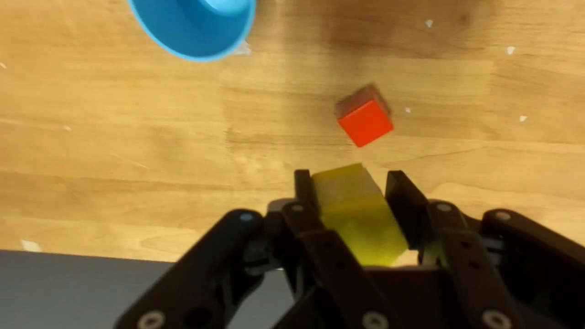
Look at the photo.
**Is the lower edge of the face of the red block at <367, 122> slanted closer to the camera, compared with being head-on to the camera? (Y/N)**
N

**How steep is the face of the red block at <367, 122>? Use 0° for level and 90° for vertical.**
3 degrees

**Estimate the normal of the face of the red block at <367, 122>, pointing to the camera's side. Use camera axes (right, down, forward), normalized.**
x=-0.06, y=0.52, z=-0.85

